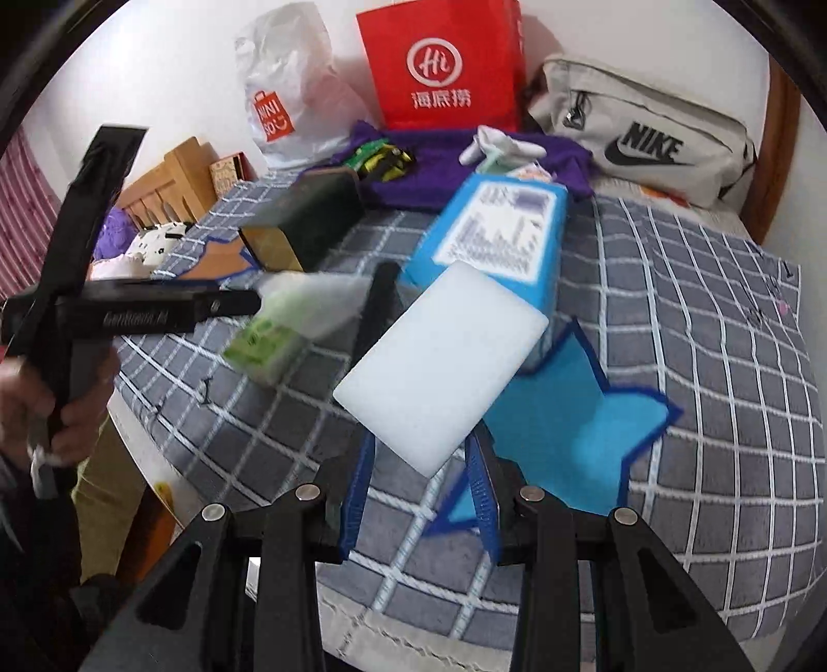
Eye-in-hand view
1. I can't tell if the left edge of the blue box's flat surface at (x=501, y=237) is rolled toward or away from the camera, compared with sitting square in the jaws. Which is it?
Away
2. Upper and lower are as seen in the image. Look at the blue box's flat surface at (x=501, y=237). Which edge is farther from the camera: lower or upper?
Upper
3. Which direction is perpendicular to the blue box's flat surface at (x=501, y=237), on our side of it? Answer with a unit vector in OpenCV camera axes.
[-0.18, -0.58, -0.79]
